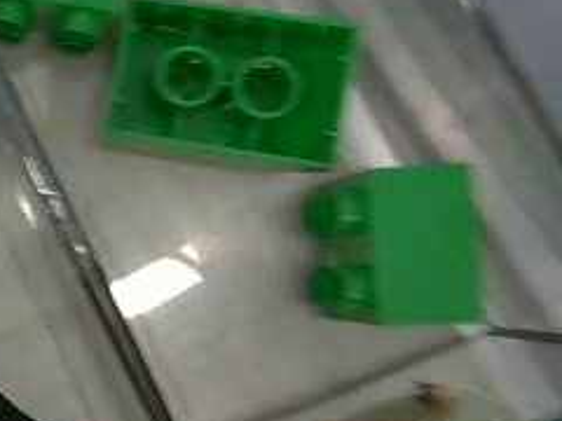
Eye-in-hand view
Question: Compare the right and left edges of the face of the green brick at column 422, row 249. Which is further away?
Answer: the right edge

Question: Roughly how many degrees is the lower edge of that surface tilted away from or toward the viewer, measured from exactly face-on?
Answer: toward the viewer by 3 degrees

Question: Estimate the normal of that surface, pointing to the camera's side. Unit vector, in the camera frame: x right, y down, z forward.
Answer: [0.25, -0.08, -0.97]

